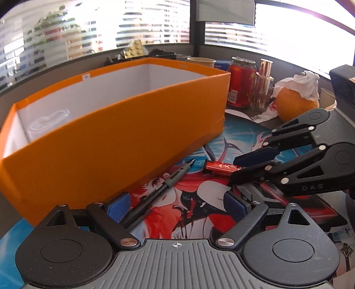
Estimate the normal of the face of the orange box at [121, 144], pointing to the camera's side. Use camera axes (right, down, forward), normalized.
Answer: (0.69, 0.42, -0.59)
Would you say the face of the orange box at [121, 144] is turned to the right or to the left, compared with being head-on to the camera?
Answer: Right
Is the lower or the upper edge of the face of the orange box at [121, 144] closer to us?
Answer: Upper
